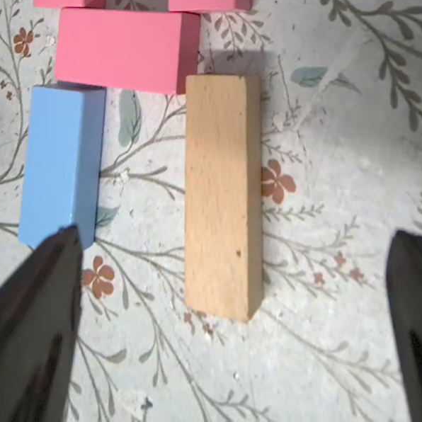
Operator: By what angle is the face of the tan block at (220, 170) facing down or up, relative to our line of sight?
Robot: down by 13°
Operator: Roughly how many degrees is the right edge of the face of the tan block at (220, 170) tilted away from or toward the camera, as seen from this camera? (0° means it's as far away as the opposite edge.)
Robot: toward the camera by 27°
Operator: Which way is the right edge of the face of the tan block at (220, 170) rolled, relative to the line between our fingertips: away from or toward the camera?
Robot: toward the camera
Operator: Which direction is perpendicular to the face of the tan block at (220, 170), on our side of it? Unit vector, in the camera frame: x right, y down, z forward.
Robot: x=-0.46, y=0.26, z=-0.85
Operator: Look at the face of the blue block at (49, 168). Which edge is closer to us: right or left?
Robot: the right edge
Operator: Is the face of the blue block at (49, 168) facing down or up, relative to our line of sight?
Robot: down
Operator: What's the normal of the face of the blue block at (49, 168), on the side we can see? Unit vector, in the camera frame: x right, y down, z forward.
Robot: x=-0.44, y=0.24, z=-0.87
